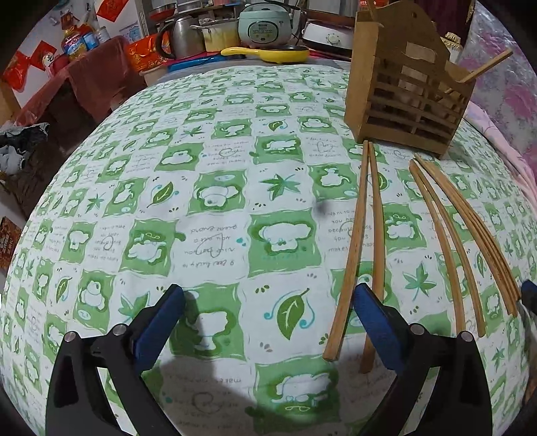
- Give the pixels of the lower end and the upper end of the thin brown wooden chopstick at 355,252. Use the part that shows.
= 327,360 and 364,140
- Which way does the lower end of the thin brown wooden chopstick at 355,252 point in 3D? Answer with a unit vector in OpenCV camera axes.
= (-0.36, 0.76, -0.54)
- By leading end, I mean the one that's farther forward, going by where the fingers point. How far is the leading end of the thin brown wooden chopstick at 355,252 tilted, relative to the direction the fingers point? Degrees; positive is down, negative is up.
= -42
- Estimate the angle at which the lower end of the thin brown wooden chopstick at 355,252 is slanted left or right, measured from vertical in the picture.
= left by 10°
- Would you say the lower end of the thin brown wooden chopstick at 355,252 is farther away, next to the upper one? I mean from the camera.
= nope
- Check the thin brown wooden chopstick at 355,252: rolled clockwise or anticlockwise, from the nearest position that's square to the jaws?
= clockwise
